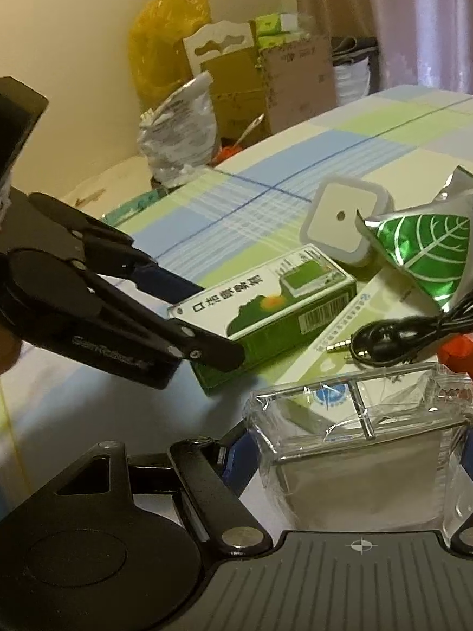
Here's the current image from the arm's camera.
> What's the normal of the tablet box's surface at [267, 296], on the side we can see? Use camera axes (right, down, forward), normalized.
(-0.23, -0.72, -0.66)
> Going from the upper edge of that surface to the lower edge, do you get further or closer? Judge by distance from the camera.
closer
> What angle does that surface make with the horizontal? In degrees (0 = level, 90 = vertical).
4°
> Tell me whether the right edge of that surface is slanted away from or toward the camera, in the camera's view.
toward
